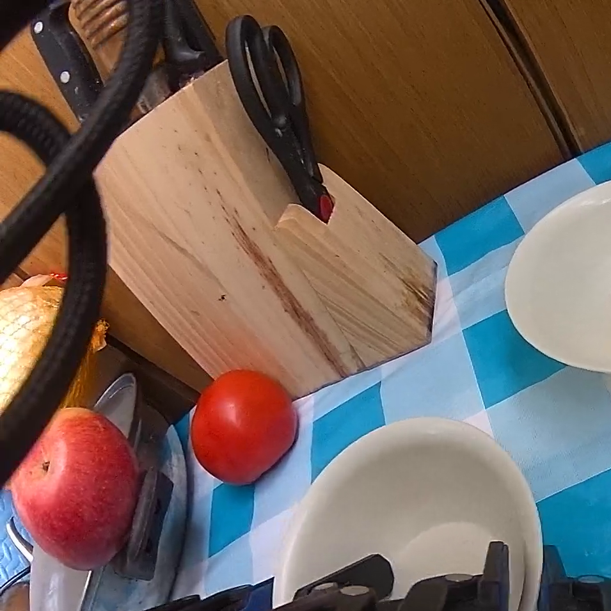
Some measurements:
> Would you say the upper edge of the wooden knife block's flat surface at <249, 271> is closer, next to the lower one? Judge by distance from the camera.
yes
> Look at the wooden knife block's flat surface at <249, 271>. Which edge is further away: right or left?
the left edge
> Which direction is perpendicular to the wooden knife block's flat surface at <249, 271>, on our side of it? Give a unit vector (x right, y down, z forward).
(-0.22, 0.67, -0.71)
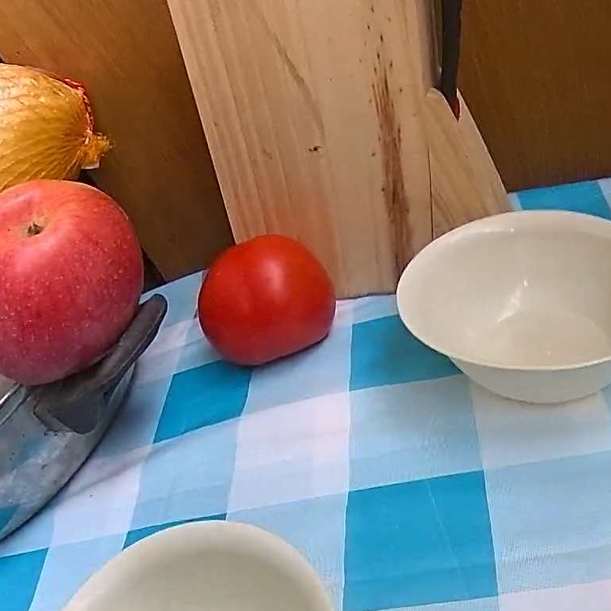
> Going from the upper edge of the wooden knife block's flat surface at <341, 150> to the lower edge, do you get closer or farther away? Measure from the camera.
farther away
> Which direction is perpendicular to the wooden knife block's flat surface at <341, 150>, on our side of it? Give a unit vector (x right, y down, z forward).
(-0.26, 0.60, -0.76)
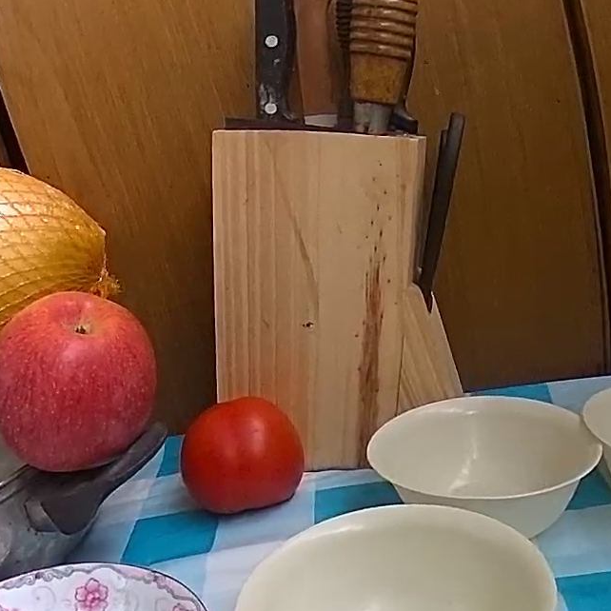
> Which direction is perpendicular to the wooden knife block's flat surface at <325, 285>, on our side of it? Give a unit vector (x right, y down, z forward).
(-0.22, 0.26, -0.94)
